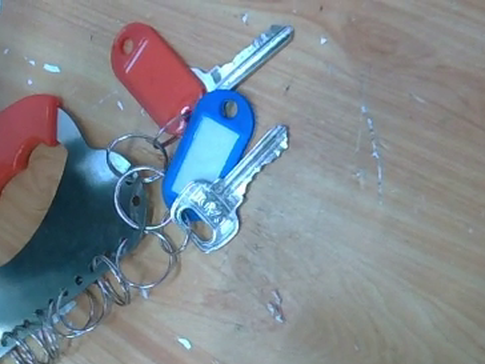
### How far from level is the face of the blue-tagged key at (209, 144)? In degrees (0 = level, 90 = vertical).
9°

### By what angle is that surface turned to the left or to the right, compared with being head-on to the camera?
Left by 21°

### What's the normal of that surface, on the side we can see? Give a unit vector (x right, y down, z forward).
x=-0.30, y=0.03, z=-0.95

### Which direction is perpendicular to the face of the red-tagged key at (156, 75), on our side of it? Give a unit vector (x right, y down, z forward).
x=-0.44, y=-0.05, z=-0.90

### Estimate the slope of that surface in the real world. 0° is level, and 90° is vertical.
1°

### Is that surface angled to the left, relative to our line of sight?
Yes

